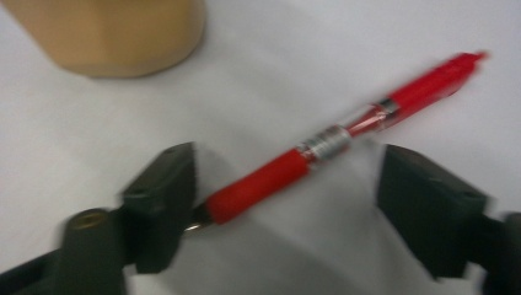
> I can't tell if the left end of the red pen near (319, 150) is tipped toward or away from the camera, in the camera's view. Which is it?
Toward the camera
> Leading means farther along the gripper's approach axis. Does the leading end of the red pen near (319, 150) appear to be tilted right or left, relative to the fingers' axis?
Right
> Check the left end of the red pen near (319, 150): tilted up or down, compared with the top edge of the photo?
Down
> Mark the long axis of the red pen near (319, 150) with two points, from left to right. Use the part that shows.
(185, 225) and (486, 55)
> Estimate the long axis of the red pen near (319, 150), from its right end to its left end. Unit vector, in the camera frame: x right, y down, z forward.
x=-0.87, y=0.47, z=-0.17
